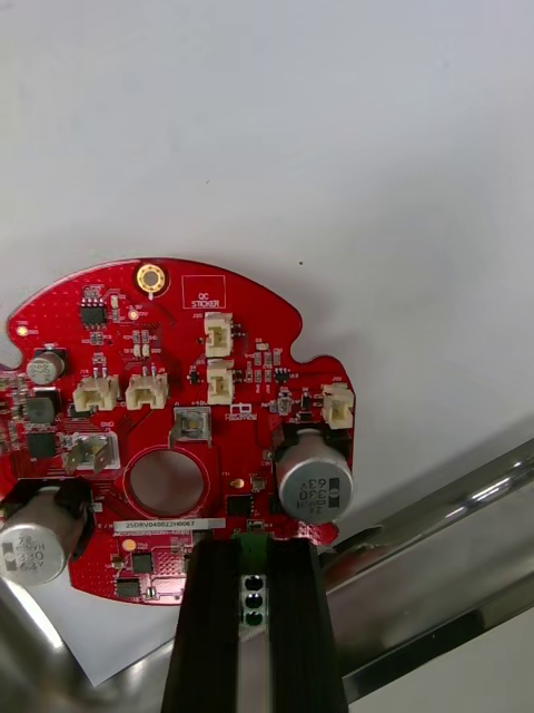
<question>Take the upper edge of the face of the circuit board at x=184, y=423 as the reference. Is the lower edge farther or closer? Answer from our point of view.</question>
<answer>farther</answer>
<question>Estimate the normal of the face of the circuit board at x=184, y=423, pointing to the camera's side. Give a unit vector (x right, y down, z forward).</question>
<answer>x=0.16, y=0.31, z=-0.94</answer>
